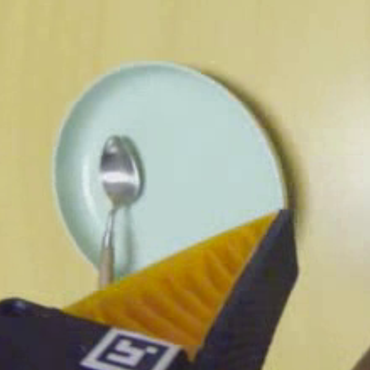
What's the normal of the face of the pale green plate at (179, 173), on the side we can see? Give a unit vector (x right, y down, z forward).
x=-0.51, y=0.07, z=-0.86
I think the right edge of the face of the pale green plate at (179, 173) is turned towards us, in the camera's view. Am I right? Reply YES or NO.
YES
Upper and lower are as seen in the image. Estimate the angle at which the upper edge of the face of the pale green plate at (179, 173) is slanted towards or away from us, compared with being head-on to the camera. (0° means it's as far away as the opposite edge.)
Towards us by 3°.
